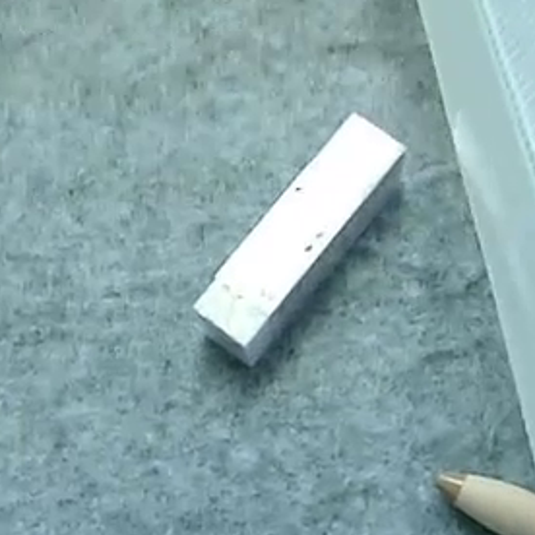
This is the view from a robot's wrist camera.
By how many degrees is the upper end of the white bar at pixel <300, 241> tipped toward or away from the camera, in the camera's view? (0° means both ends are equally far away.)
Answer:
away from the camera by 20 deg
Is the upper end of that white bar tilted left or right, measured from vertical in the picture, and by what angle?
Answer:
right by 38 deg
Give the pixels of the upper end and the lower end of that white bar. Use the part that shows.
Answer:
<384, 131> and <221, 344>
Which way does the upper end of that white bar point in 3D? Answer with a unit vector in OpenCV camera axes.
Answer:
(0.60, -0.75, 0.29)
